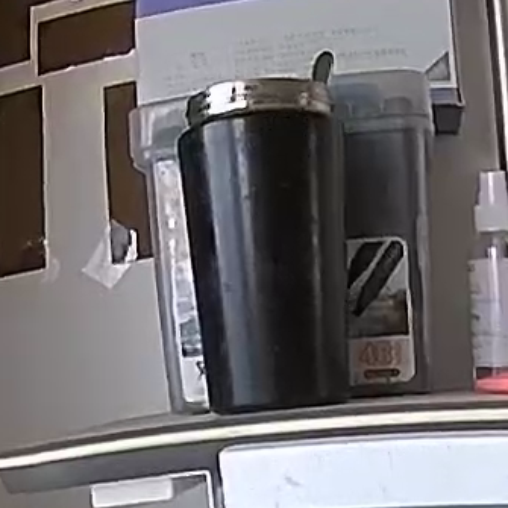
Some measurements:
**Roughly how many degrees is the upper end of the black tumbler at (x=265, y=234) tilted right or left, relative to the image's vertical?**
6° left

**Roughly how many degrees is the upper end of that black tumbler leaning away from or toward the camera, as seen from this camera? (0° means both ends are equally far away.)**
7° away from the camera

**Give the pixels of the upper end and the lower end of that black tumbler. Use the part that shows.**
(x=248, y=60) and (x=285, y=411)

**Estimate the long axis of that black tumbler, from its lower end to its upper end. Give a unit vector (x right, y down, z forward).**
(-0.12, -0.99, 0.10)

